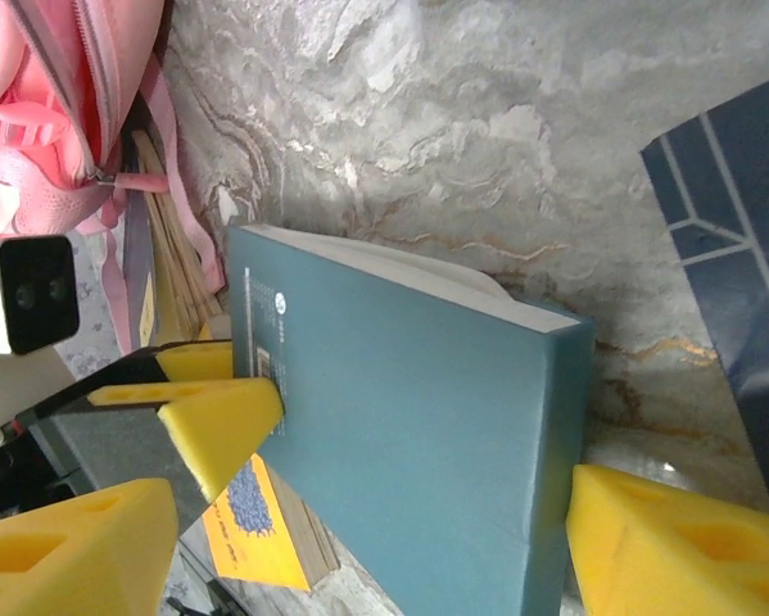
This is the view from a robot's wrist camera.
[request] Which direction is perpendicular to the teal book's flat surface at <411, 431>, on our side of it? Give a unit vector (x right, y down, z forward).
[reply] (-0.80, 0.16, -0.58)
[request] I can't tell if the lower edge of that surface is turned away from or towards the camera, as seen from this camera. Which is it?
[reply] away
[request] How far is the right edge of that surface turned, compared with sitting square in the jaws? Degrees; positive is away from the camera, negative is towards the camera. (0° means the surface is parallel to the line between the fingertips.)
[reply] -56
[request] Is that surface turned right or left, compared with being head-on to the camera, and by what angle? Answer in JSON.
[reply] {"direction": "left", "degrees": 54}
